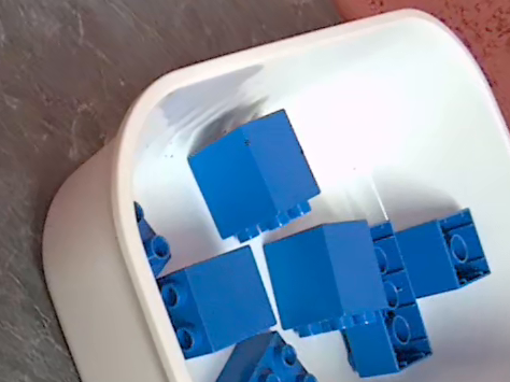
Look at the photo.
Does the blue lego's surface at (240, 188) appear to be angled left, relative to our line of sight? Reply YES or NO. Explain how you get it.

Normal (right, down, forward): [-0.51, 0.27, -0.82]
Result: YES

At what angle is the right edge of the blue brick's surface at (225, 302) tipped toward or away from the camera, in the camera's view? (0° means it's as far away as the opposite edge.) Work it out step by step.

Normal (right, down, forward): [0.71, -0.30, -0.63]
Result: 45° away from the camera

